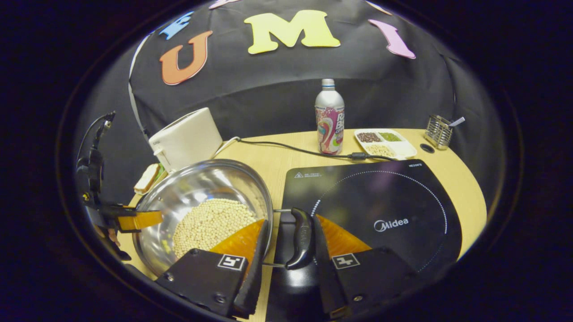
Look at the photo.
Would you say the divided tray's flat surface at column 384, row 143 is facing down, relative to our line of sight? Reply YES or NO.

NO

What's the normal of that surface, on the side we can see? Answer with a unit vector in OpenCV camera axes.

(-0.20, -0.78, -0.59)

